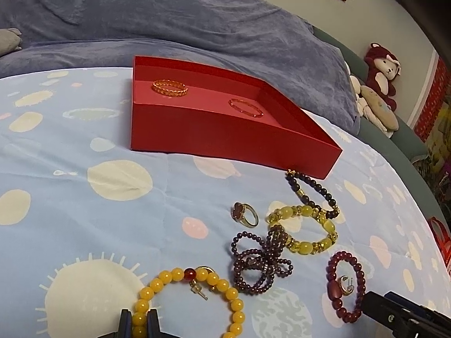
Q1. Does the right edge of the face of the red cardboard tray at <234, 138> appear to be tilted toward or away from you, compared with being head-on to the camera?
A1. away

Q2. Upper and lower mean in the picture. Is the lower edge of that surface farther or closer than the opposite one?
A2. farther

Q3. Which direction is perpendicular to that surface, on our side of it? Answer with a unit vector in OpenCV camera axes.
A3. [0.24, 0.63, -0.74]

